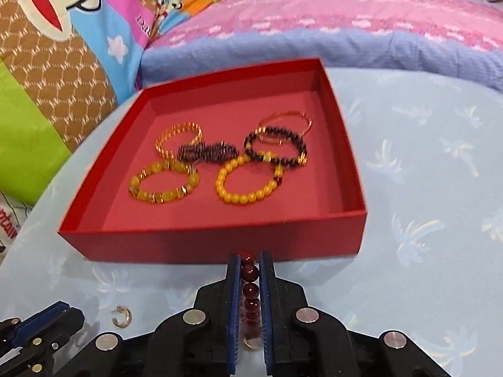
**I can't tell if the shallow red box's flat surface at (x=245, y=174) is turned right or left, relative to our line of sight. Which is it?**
left

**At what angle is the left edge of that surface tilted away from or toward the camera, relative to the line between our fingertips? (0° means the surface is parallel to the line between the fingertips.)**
12° away

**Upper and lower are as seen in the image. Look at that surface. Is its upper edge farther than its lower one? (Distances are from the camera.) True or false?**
true

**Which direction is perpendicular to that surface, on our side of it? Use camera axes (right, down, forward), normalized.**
[-0.20, -0.66, -0.72]

